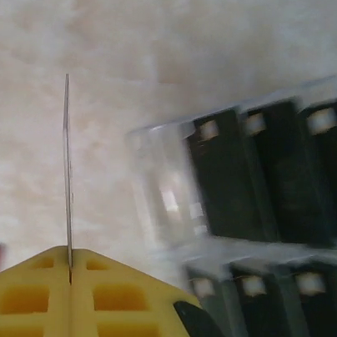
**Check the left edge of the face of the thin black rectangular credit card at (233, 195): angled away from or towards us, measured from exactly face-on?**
away

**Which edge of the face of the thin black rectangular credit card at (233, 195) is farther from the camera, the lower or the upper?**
lower

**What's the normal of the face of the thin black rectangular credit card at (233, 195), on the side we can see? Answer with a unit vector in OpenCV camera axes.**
x=-0.71, y=0.41, z=-0.57

